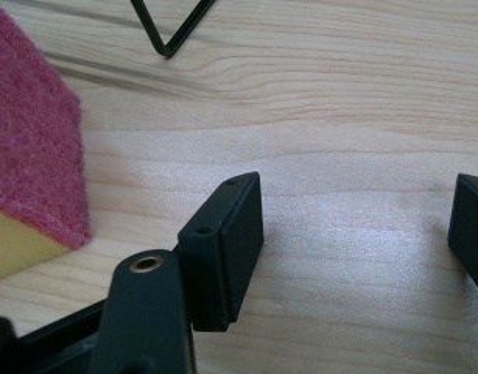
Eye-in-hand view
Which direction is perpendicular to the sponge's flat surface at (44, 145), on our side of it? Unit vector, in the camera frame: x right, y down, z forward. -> x=0.94, y=-0.33, z=-0.06
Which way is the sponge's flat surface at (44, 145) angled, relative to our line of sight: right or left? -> right
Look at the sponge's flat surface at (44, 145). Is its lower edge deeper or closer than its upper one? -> closer
